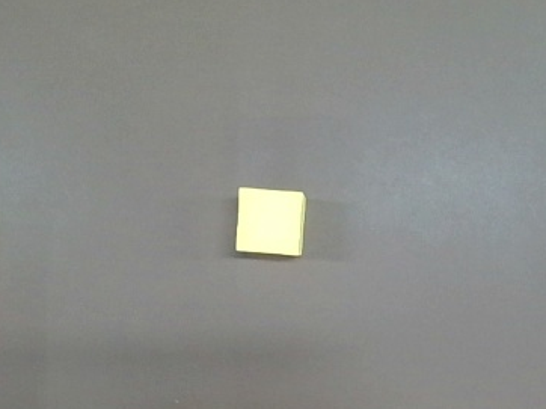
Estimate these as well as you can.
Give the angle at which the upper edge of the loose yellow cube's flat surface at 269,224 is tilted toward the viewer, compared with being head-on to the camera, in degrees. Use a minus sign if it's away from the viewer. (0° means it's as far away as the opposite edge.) -2
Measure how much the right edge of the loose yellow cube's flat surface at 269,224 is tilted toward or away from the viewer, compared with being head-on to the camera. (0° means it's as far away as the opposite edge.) 6 deg toward
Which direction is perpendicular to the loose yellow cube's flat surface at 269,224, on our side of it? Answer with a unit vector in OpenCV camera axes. [-0.09, -0.07, -0.99]
